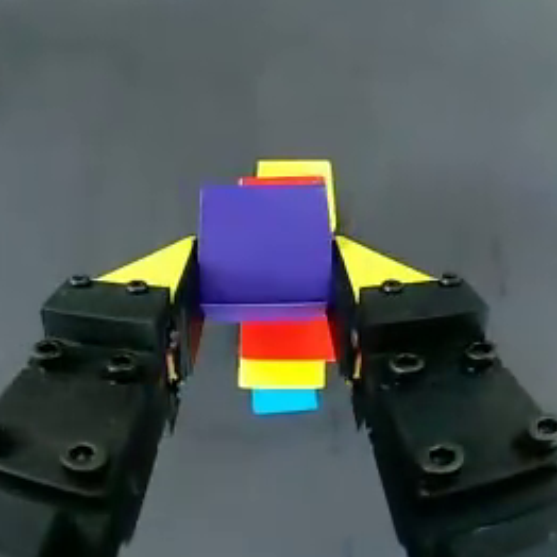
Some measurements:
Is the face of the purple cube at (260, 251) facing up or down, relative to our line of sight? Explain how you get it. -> Normal (right, down, forward): x=0.01, y=-0.28, z=-0.96
Result: up
